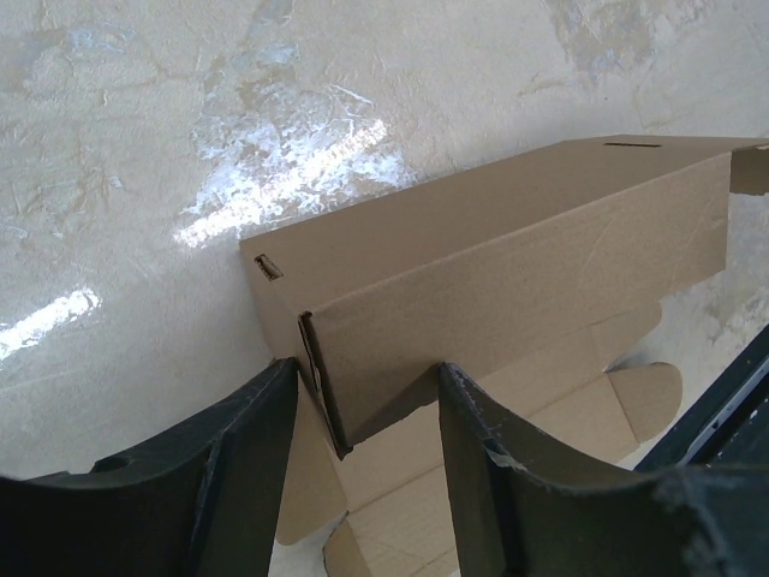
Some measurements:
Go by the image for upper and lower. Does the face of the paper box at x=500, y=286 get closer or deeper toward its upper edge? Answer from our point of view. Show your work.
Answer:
Normal (right, down, forward): (0.38, 0.22, -0.90)
Result: Closer
